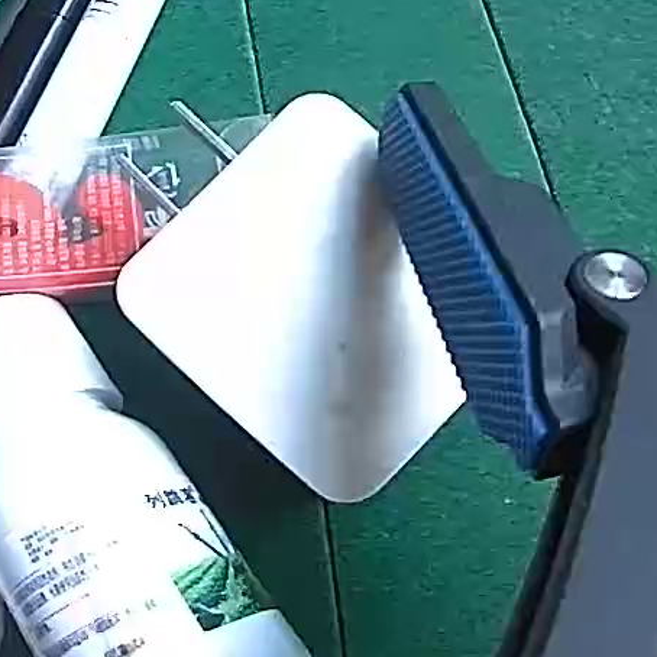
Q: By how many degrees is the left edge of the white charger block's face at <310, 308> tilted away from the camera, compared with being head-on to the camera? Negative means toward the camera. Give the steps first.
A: Normal (right, down, forward): [0.04, -0.04, -1.00]
Result: -1
